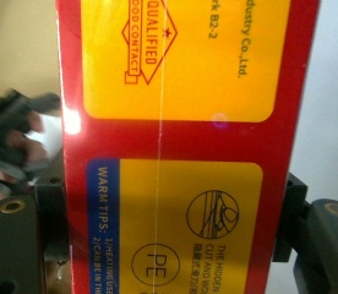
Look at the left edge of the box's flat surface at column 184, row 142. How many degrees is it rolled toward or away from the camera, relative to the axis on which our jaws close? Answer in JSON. {"direction": "away", "degrees": 3}
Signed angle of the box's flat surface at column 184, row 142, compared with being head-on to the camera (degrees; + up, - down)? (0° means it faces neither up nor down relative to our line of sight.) -15
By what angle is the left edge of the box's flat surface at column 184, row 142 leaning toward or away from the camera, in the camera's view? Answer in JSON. {"direction": "toward", "degrees": 9}
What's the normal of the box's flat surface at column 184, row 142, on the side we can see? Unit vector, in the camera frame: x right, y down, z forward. [0.10, 0.27, -0.96]
